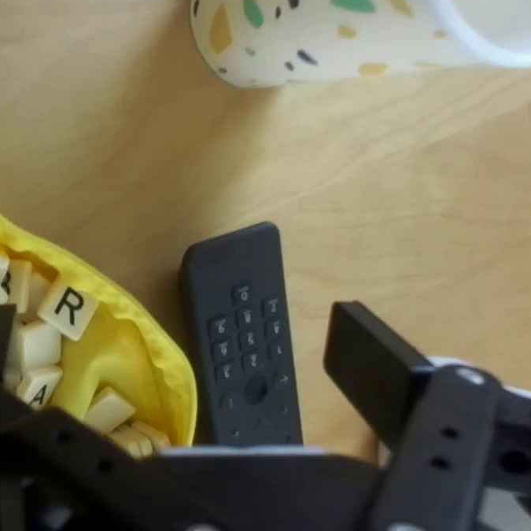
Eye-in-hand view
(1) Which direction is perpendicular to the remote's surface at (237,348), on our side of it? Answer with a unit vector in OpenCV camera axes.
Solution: (0.64, 0.14, -0.76)
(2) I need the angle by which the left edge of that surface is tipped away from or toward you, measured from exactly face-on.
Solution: Toward by 38 degrees
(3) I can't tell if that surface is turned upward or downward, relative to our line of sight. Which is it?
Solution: Down
